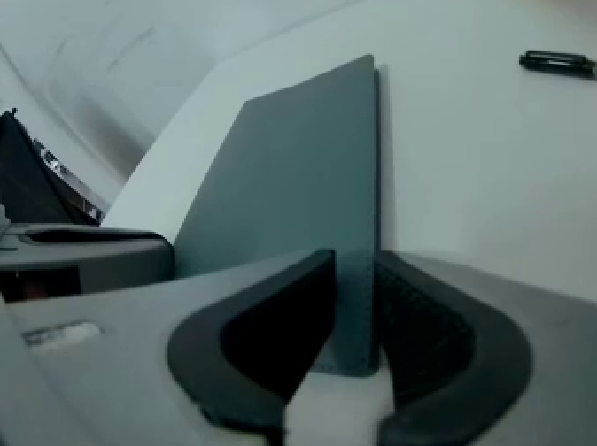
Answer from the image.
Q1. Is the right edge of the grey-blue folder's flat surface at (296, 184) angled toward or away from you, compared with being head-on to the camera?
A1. toward

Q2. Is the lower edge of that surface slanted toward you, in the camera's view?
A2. yes

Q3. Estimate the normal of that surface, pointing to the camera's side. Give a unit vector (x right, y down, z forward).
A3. x=-0.55, y=-0.42, z=-0.72

